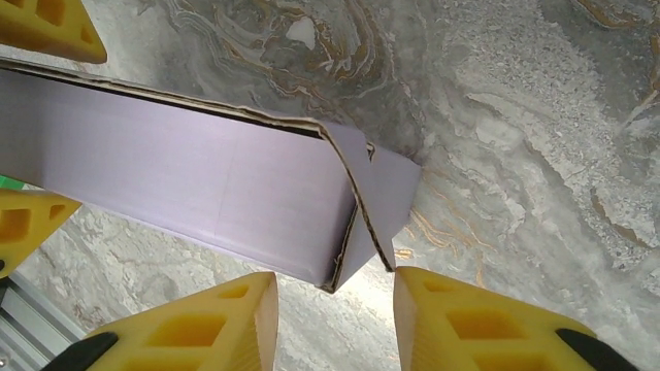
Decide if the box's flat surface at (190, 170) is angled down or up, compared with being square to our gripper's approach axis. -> Up
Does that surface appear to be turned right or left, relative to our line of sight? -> Left
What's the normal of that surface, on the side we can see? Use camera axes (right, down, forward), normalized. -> [-0.28, 0.09, -0.96]
